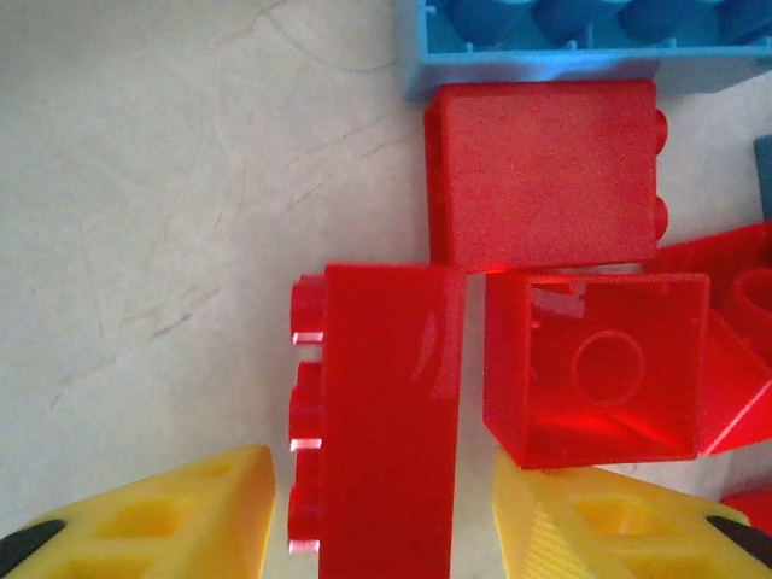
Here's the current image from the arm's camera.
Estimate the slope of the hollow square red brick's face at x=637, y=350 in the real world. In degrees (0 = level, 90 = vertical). 7 deg.
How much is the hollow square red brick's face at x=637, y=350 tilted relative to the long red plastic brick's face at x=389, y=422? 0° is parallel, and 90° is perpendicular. 7 deg.
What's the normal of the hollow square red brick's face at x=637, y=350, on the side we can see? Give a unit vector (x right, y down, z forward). (0.01, 0.02, -1.00)
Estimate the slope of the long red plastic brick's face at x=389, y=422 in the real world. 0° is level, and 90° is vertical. 2 deg.
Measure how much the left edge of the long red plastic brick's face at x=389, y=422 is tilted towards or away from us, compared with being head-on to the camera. 6 deg towards.
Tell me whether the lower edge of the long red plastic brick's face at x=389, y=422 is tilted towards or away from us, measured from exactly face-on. Away.
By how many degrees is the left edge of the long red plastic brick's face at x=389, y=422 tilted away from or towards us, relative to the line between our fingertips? 4 deg towards.
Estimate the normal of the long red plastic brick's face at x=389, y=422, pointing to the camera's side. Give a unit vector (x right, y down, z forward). (0.09, 0.11, -0.99)
